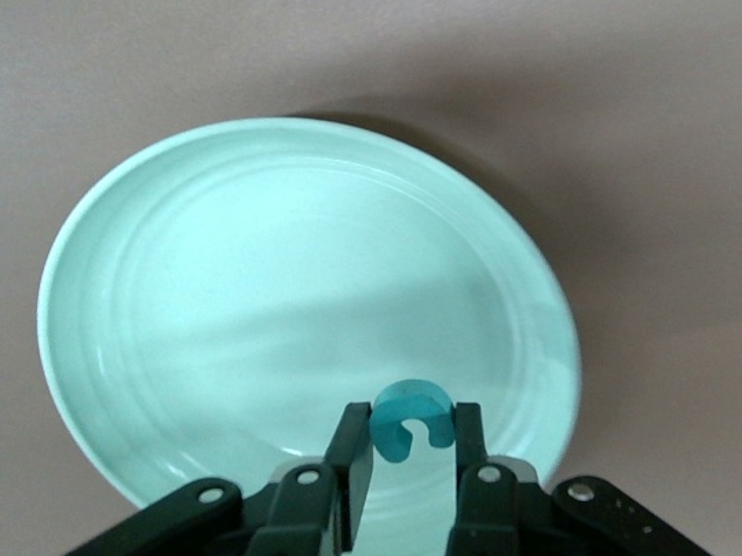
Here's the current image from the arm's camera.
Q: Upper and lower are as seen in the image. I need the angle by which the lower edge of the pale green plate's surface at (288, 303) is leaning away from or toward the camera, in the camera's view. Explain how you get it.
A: Normal (right, down, forward): (-0.16, 0.43, -0.89)
Result: Away from the camera by 29 degrees
